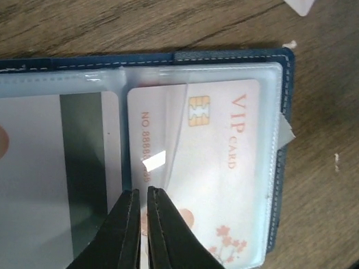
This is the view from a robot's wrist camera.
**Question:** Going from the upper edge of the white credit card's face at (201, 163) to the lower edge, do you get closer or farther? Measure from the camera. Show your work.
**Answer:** Normal (right, down, forward): x=0.37, y=0.26, z=-0.89
Result: Farther

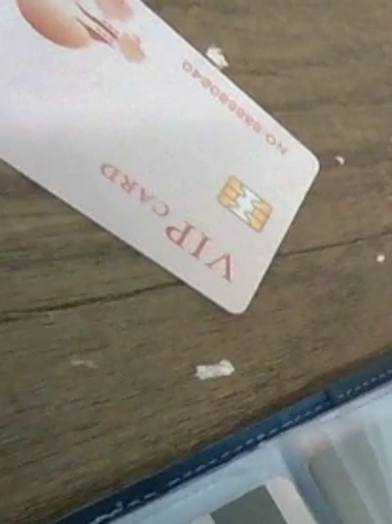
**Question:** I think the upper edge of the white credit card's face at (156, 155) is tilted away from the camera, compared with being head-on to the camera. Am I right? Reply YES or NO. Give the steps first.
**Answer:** Normal (right, down, forward): x=0.44, y=-0.37, z=-0.82
Result: YES

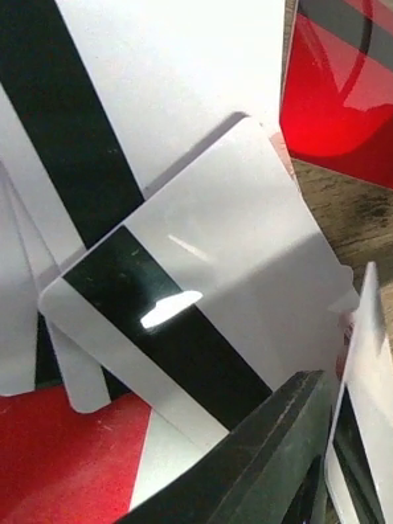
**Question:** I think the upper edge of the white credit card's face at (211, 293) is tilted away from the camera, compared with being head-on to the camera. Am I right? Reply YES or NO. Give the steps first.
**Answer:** Normal (right, down, forward): x=0.57, y=0.14, z=-0.81
Result: NO

